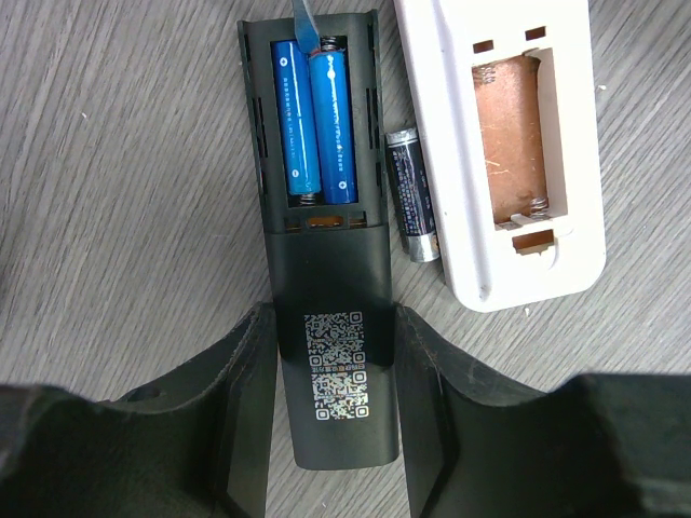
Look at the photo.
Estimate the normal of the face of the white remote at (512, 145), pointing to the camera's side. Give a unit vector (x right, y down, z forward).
[0.05, 0.32, -0.95]
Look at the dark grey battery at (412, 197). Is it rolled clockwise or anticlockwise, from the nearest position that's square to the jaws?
Anticlockwise
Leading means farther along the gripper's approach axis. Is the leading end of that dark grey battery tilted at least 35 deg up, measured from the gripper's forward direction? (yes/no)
Yes
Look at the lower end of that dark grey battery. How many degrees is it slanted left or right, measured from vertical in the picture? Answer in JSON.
{"direction": "right", "degrees": 11}
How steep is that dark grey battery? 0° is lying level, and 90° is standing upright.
0 deg
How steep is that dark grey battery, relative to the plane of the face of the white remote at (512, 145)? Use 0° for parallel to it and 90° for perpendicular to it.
3 deg
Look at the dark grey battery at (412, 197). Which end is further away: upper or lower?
Lower
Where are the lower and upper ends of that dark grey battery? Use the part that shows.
(424, 262) and (399, 130)
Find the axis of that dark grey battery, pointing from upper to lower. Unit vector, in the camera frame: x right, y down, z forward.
[0.23, 0.93, 0.27]
